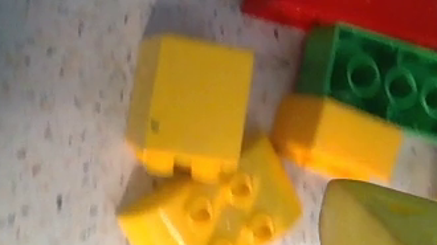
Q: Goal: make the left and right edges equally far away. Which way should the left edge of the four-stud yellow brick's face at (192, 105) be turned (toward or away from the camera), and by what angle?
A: Turn it away from the camera by 17°
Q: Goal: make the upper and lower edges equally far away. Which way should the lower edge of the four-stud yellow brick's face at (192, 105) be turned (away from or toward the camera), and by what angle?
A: Turn it toward the camera by 4°
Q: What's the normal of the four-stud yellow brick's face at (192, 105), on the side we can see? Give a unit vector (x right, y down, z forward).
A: [0.35, 0.09, -0.93]
